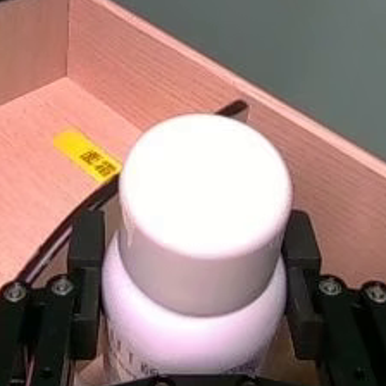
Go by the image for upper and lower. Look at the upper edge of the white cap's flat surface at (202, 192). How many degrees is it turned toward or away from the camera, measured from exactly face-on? Away by 37°
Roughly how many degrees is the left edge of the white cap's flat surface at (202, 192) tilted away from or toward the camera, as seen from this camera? Toward by 3°
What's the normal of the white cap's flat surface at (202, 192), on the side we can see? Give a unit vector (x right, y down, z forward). [0.04, -0.60, -0.80]
